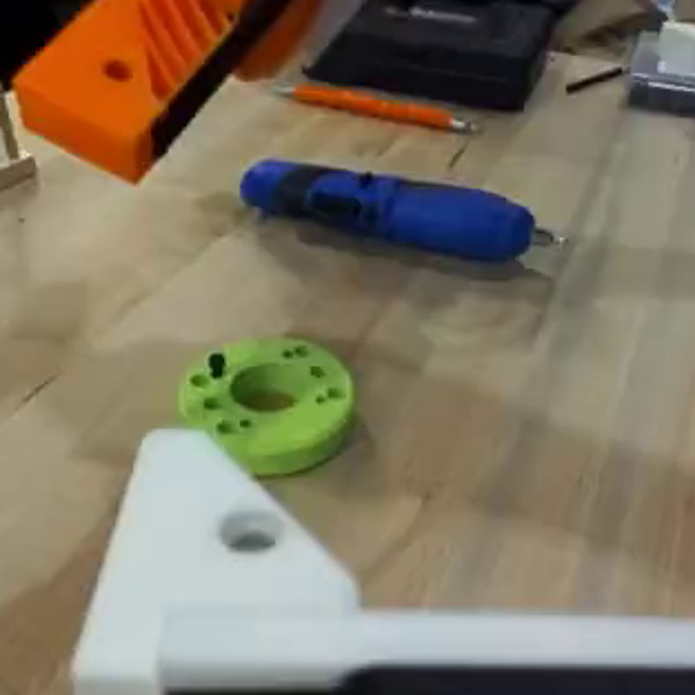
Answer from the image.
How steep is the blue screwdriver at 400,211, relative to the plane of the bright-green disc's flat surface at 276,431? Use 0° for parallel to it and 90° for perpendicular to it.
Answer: 2 deg
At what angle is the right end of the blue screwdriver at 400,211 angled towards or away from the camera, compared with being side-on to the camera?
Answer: towards the camera by 17 deg
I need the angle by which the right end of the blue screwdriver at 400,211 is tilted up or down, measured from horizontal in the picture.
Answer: down by 12 deg
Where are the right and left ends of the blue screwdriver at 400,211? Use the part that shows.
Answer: 559,244 and 242,178
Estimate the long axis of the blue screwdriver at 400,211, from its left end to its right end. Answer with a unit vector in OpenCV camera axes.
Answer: x=0.92, y=0.24, z=-0.30
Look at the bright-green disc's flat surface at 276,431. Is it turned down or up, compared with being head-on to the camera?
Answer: up
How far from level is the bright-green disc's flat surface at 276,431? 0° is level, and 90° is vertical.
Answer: 1 deg
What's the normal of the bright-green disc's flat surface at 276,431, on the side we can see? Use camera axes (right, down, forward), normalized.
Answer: x=0.04, y=-0.78, z=-0.62
